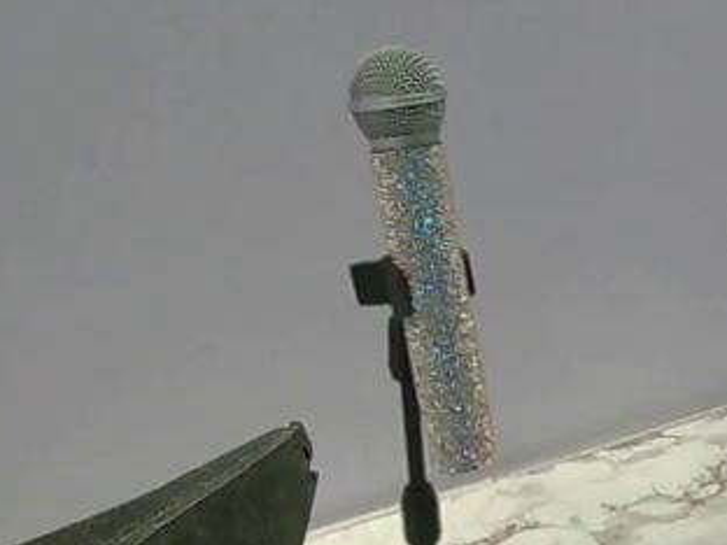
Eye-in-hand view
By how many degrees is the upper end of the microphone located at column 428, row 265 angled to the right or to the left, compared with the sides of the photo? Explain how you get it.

Ends: upper column 388, row 47; lower column 467, row 472
Result: 11° left

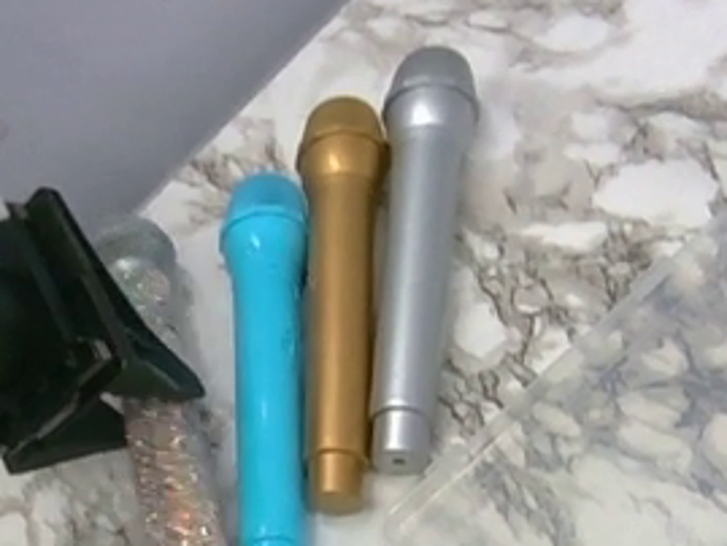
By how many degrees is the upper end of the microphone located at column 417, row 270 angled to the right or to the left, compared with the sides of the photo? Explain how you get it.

Ends: upper column 436, row 47; lower column 399, row 475
Result: 5° right

